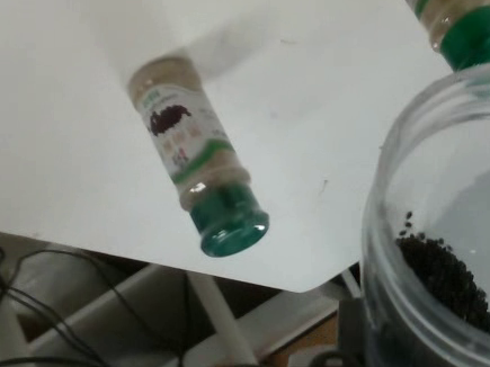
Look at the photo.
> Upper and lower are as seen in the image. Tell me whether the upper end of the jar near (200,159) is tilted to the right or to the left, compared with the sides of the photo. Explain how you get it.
Ends: upper (154,61); lower (242,250)
Result: to the left
